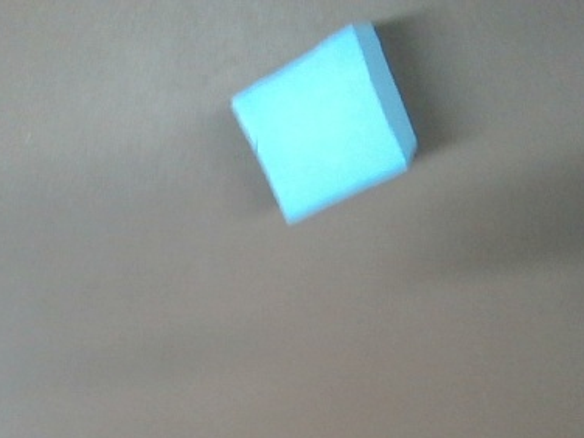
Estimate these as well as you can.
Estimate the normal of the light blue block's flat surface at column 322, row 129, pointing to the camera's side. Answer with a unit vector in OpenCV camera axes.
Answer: (-0.22, 0.21, -0.95)
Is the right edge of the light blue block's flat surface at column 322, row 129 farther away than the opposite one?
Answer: No.
